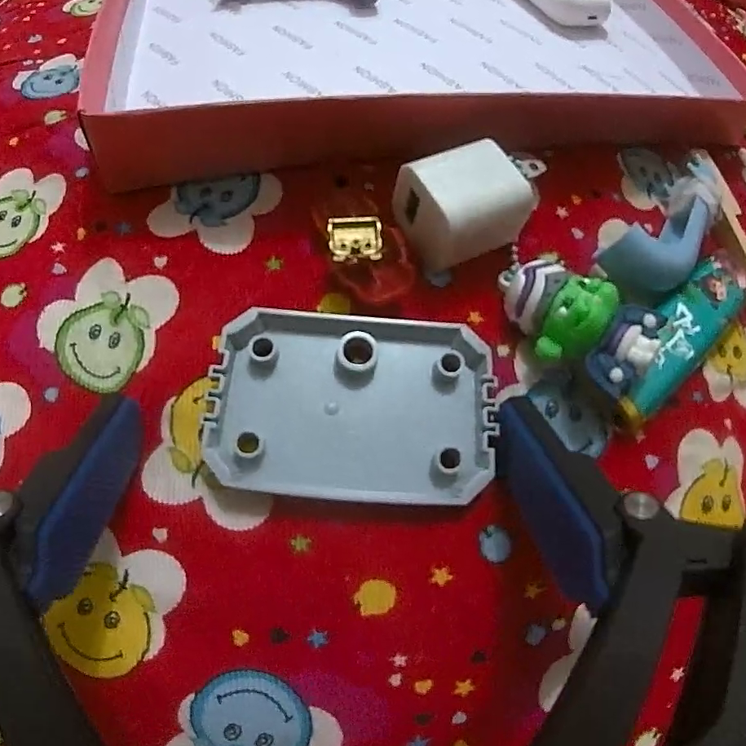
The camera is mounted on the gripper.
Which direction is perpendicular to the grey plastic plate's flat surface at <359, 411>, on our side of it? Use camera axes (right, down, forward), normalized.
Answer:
x=0.08, y=-0.32, z=-0.94
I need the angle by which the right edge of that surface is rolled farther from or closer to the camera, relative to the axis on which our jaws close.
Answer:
2° closer
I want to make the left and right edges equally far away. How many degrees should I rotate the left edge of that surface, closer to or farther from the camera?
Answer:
Turn it 4° farther from the camera
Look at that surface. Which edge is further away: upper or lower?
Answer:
Upper
